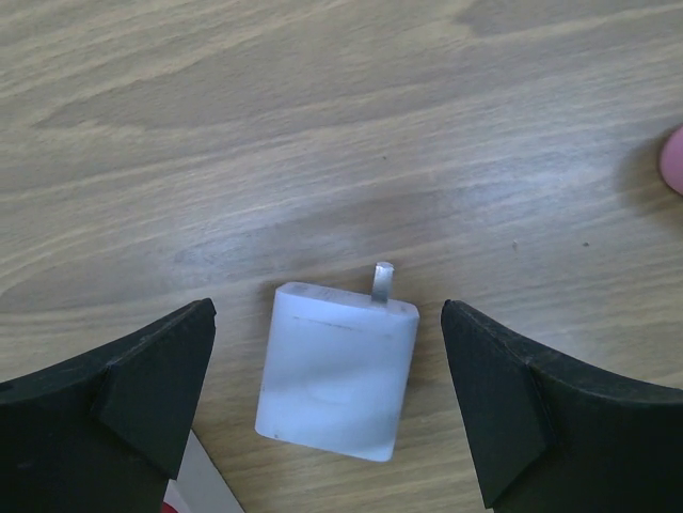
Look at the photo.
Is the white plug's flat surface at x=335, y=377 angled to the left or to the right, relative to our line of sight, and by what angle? 7 degrees left
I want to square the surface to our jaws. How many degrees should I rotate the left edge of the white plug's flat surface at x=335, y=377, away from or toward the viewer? turn it 6 degrees toward the viewer
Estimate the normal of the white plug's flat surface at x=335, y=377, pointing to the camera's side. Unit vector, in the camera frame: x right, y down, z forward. x=-0.11, y=0.07, z=-0.99
